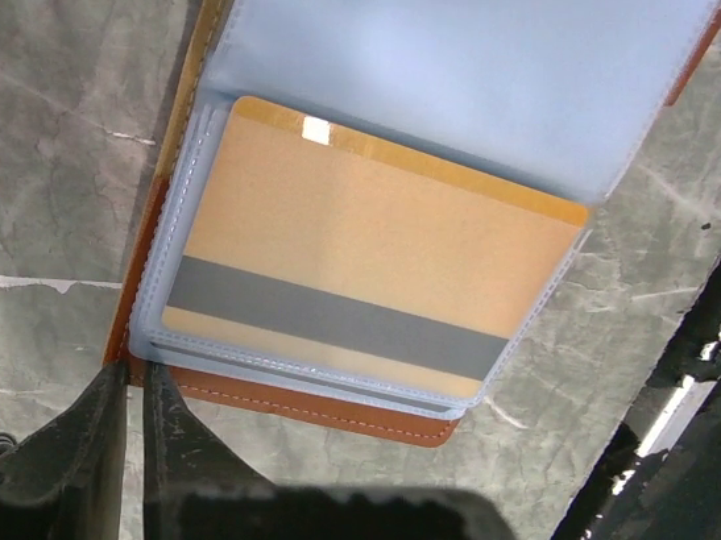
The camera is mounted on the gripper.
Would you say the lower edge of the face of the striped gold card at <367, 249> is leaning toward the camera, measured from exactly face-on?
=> no
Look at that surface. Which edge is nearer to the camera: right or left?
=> the left edge
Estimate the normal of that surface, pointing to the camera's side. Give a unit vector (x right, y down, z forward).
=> x=0.32, y=0.41, z=-0.85
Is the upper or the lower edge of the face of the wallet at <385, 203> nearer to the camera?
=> the upper edge
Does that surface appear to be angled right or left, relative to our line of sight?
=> right
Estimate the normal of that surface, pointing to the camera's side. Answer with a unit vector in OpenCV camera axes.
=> x=0.34, y=0.38, z=-0.86
